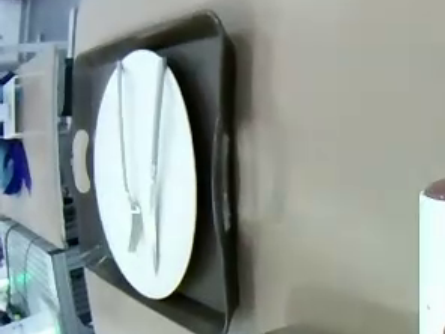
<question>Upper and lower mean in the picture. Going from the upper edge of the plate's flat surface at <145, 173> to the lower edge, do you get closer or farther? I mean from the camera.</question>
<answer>farther</answer>
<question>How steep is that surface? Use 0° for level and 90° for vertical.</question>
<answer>2°</answer>
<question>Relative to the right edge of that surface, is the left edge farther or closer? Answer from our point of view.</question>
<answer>farther</answer>
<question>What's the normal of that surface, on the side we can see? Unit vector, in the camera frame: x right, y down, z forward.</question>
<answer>[-0.83, 0.12, -0.54]</answer>
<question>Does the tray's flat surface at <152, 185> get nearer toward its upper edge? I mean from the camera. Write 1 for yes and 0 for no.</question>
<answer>1</answer>
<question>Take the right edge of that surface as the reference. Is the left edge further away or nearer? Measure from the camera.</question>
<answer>further away</answer>
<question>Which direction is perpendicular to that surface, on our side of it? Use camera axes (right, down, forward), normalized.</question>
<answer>[-0.84, 0.11, -0.54]</answer>
